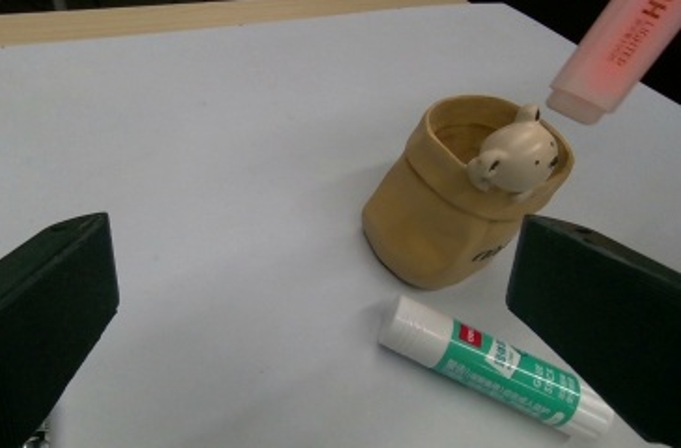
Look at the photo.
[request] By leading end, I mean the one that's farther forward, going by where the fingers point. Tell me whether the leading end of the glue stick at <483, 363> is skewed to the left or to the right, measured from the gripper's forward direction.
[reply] to the left
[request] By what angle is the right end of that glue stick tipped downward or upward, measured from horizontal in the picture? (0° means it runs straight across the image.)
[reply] 26 degrees downward
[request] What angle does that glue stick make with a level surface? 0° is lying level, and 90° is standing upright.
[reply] 1 degree
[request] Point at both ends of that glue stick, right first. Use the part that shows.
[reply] <610, 425> and <386, 315>
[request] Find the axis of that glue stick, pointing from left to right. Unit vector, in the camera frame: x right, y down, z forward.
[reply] [0.90, 0.43, -0.02]
